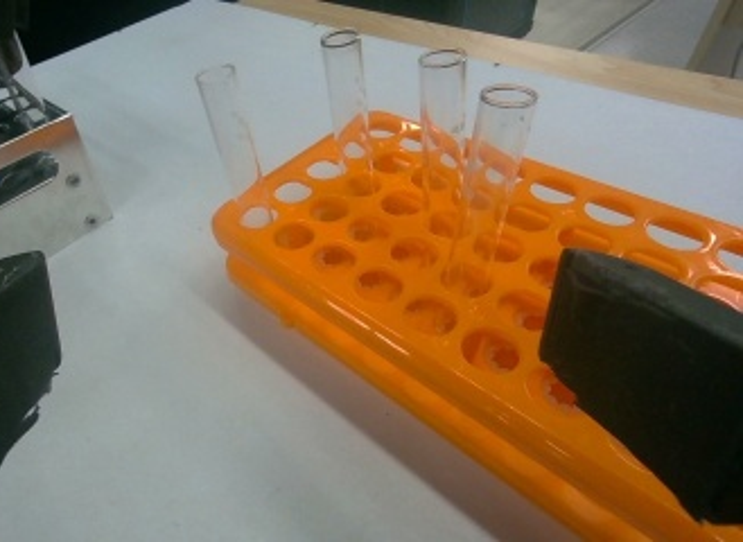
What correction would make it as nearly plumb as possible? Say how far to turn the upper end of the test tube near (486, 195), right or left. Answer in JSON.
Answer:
{"turn": "right", "degrees": 2}
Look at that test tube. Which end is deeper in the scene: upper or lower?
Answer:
Lower.
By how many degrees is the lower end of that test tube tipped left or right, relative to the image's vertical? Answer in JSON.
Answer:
{"direction": "left", "degrees": 11}
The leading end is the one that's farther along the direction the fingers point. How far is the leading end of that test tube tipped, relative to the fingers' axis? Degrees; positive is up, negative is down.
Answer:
-62
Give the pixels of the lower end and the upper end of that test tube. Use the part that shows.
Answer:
(466, 296) and (508, 85)
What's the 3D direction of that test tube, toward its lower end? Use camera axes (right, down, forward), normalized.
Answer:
(0.01, 0.69, 0.72)
